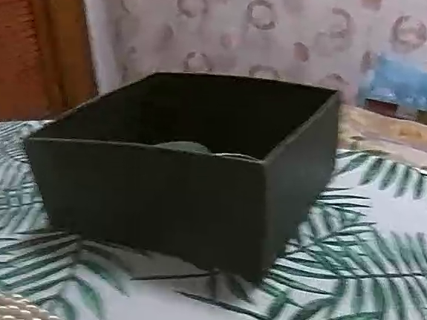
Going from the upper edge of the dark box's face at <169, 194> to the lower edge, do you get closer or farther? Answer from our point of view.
Farther
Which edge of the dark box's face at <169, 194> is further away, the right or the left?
Left
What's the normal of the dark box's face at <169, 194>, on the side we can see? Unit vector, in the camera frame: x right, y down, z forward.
(-0.44, 0.40, -0.80)
